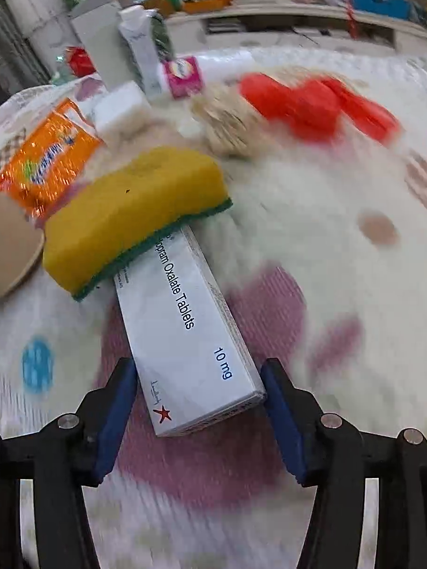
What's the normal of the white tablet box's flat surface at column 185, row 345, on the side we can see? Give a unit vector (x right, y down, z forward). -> [-0.36, -0.40, -0.84]
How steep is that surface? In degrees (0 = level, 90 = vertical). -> 11 degrees.
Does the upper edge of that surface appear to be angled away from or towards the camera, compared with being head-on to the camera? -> Away from the camera.
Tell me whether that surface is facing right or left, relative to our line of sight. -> Left.
